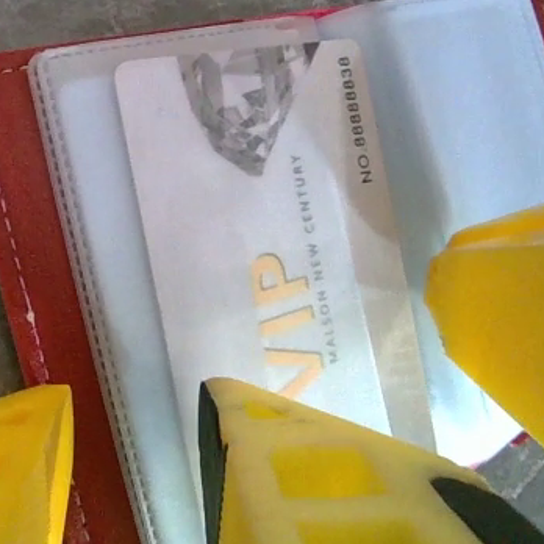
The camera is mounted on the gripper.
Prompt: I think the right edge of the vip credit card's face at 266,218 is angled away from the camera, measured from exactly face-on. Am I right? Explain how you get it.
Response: Normal (right, down, forward): x=0.61, y=0.02, z=-0.79
Result: yes

